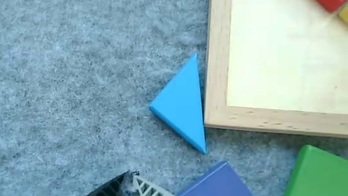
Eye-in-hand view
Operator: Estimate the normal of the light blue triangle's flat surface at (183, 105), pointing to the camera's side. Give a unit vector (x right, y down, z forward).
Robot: [0.01, -0.27, -0.96]
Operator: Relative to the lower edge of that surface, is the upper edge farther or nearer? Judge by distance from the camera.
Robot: Farther.
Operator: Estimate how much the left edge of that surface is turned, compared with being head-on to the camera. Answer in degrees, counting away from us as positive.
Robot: -2
